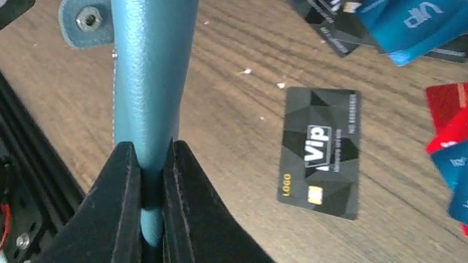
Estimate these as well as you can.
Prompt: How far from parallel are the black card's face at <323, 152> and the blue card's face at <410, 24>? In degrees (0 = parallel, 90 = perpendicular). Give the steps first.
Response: Normal (right, down, forward): (-0.46, -0.14, -0.88)
Other normal: (-0.45, -0.16, -0.88)
Result: 1°

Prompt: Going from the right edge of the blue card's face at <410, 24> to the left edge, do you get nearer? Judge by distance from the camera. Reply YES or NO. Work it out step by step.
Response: Normal (right, down, forward): (-0.45, -0.16, -0.88)
Result: NO

